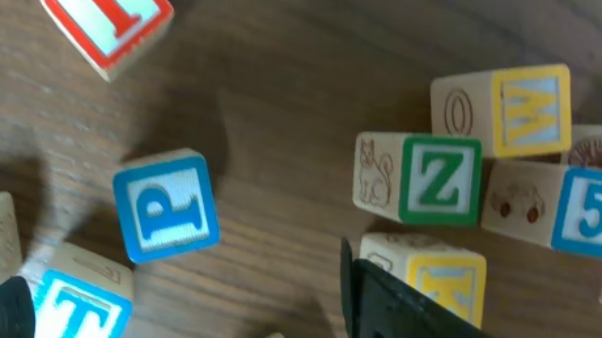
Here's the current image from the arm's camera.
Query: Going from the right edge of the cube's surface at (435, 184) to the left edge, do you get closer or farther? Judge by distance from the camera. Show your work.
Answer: Normal (right, down, forward): [0.37, 0.10, -0.92]
Result: Closer.
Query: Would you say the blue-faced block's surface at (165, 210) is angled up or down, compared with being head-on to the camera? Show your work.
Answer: Normal (right, down, forward): [0.37, 0.10, -0.92]
Result: Down.
